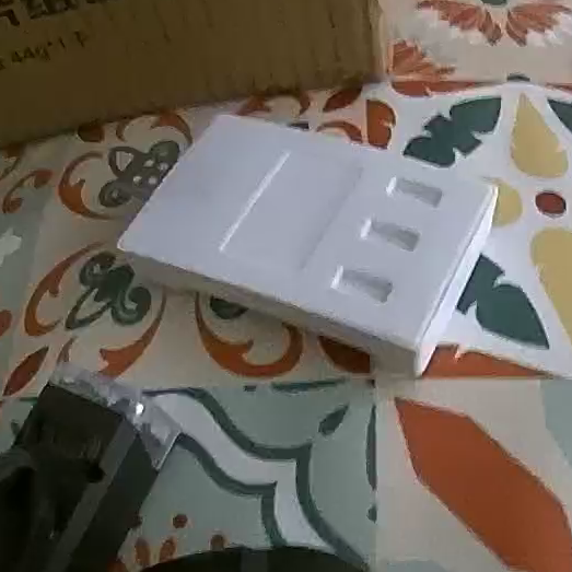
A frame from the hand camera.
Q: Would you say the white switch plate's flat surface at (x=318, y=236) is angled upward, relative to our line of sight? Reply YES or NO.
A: YES
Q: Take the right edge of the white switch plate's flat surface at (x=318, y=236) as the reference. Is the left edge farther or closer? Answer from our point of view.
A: Farther
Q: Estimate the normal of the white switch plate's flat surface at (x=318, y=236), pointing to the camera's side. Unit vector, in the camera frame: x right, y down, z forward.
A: [-0.17, -0.55, -0.82]
